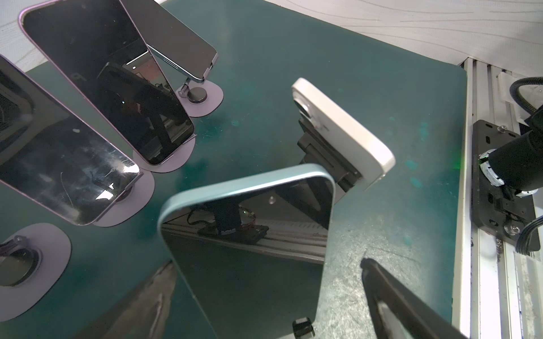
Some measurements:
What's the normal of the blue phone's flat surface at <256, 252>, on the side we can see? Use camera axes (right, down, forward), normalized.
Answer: [0.28, 0.54, -0.79]
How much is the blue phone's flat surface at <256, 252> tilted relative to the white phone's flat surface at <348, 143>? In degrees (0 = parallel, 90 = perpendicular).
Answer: 85°
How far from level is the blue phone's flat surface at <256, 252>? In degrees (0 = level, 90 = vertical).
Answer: 63°
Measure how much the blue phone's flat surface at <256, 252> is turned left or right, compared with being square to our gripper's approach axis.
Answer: right by 15°
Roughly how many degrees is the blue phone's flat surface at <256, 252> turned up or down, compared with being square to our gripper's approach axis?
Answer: down by 6°
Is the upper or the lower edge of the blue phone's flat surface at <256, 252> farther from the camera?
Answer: the lower edge
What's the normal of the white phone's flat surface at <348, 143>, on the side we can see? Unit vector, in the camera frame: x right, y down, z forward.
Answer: [-0.71, 0.70, 0.12]
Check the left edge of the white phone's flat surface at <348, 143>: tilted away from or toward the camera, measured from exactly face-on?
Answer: away from the camera
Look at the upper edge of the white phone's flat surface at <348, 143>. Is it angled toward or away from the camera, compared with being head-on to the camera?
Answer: toward the camera
